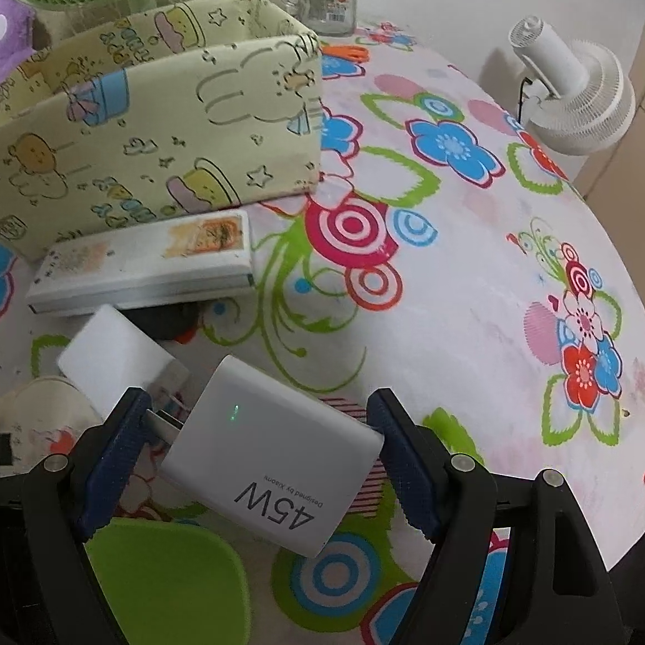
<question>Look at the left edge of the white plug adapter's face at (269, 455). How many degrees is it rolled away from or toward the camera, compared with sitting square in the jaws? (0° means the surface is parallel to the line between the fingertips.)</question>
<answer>Away by 4 degrees.</answer>
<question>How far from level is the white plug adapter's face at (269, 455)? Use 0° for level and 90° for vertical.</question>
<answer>5 degrees.</answer>
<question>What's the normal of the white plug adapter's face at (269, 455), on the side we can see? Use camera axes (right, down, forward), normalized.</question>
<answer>(0.10, -0.34, -0.94)</answer>
